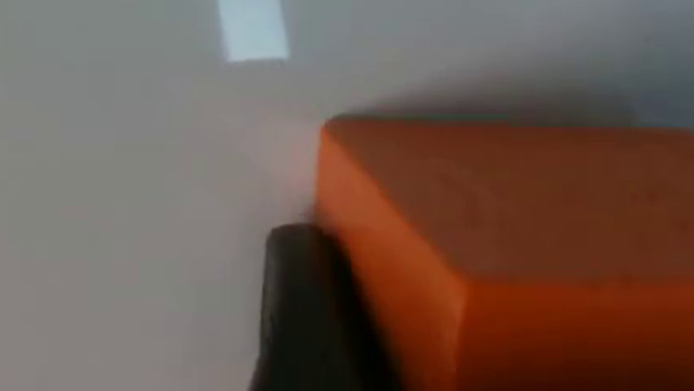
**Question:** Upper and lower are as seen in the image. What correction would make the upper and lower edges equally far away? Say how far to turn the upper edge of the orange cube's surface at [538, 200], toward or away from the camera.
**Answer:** Turn it toward the camera by 75 degrees.

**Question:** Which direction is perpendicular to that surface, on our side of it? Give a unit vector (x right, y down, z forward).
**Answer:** [0.05, -0.96, -0.28]

